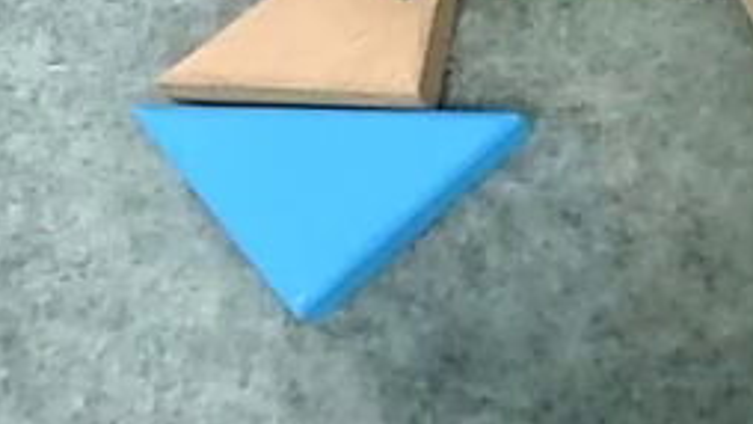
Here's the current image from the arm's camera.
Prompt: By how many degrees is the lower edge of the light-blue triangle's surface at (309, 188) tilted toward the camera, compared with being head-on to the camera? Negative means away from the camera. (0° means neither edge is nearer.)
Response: 15

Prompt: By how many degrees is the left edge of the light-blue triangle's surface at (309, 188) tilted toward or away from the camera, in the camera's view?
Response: 21 degrees away

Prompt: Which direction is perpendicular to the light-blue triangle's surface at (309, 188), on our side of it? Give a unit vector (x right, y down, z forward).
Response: x=-0.29, y=-0.23, z=-0.93

